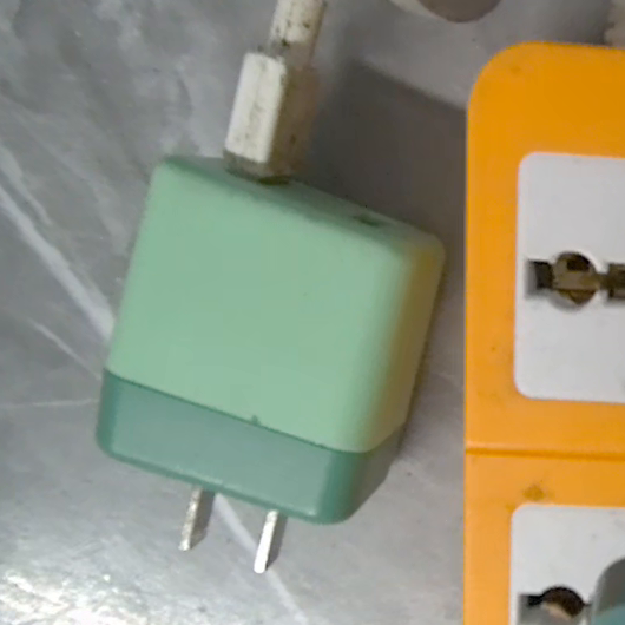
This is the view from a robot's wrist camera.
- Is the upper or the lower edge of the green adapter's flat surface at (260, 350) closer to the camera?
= Upper
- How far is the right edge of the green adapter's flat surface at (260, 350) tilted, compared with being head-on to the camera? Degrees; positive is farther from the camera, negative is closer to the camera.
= -22
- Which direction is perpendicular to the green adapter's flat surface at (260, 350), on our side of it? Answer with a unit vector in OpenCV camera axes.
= x=-0.31, y=0.13, z=-0.94
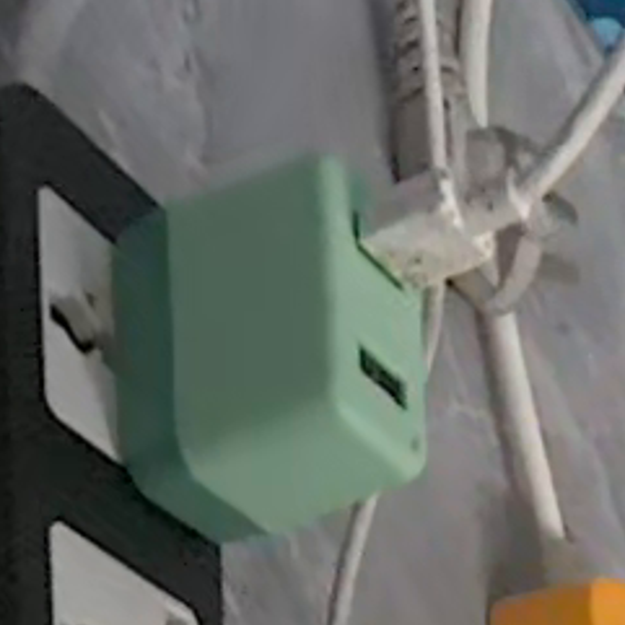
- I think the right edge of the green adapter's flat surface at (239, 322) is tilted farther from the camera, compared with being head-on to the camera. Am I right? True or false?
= False
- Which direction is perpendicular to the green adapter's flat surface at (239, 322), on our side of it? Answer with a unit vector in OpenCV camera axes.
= x=-0.55, y=-0.34, z=-0.76
